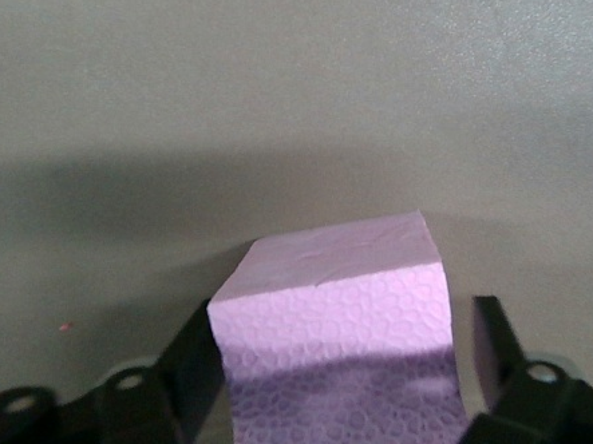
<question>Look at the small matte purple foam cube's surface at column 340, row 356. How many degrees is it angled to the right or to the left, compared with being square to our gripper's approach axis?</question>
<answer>right by 1°</answer>
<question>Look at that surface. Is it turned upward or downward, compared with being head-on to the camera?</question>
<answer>down</answer>
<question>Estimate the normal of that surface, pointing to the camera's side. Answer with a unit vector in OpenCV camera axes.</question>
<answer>(-0.14, 0.18, -0.97)</answer>
